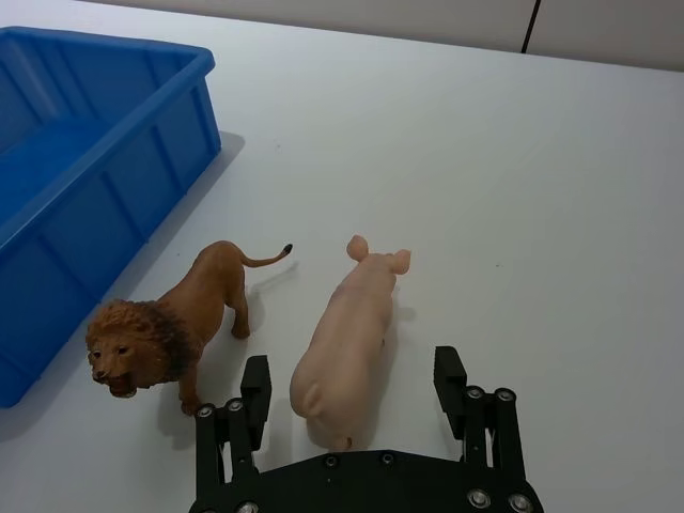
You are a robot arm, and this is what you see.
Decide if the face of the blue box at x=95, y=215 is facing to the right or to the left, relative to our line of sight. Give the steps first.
Normal (right, down, forward): [0.96, 0.26, -0.13]
Result: Right.
